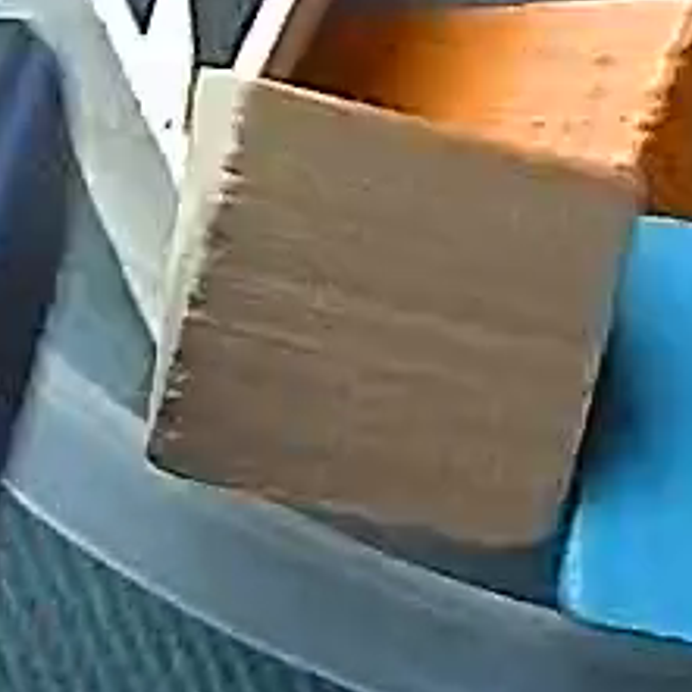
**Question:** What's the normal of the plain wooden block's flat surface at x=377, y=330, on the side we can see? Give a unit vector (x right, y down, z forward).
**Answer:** [-0.04, 0.25, -0.97]

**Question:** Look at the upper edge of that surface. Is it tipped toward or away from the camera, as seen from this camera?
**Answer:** Toward the camera.

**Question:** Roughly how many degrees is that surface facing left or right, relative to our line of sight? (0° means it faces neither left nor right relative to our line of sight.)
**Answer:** Left by 2 degrees.

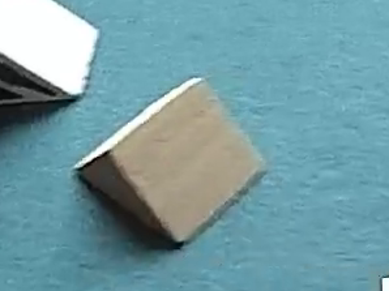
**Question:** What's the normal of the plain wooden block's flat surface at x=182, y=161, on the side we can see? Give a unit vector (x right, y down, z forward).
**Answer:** [0.38, -0.20, -0.90]

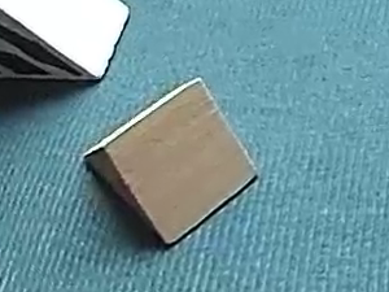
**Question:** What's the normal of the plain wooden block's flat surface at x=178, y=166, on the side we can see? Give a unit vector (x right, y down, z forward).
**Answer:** [0.28, -0.11, -0.95]

